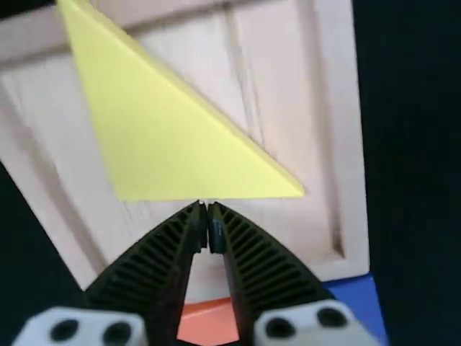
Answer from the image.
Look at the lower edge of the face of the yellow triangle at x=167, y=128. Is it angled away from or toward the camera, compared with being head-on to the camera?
Away from the camera
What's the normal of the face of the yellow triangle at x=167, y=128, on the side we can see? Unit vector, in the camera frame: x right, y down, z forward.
[0.03, 0.49, -0.87]
